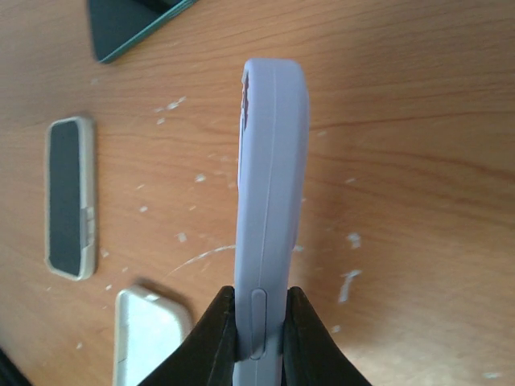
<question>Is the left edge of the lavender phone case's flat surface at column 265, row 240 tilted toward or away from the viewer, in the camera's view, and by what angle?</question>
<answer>6 deg toward</answer>
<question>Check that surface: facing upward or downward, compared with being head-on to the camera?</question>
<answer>Down</answer>
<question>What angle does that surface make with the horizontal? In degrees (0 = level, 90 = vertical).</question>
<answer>41 deg</answer>
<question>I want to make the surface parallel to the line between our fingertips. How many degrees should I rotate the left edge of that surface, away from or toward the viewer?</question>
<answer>Turn it 5 deg away from the viewer</answer>
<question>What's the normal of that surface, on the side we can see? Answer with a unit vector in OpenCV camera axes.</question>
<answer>x=0.08, y=0.28, z=-0.96</answer>
